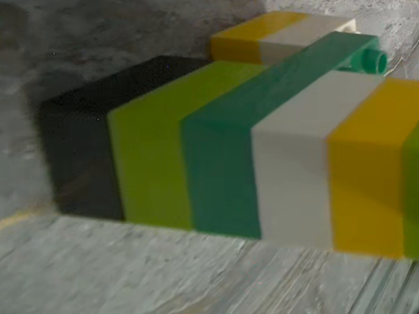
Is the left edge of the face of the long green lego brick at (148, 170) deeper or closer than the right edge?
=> Deeper
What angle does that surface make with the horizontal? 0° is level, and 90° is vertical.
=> 89°
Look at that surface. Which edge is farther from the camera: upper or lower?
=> Lower
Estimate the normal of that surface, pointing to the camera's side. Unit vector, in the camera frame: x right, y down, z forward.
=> x=-0.63, y=0.48, z=-0.61
